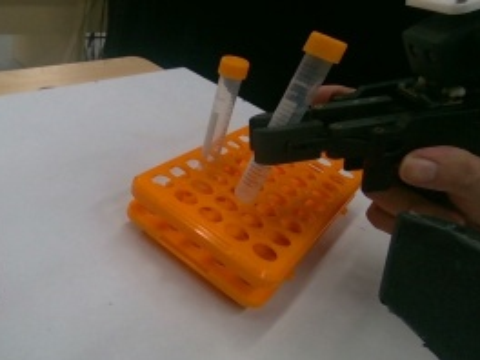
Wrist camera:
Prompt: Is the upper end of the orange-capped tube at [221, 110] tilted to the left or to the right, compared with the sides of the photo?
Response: right

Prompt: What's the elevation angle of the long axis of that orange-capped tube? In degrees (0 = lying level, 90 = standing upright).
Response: 85 deg

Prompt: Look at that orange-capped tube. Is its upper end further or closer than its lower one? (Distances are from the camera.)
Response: closer

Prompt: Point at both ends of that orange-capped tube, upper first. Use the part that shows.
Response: [236, 57] and [208, 159]

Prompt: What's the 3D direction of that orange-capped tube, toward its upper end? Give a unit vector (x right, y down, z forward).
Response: (0.28, -0.83, -0.48)

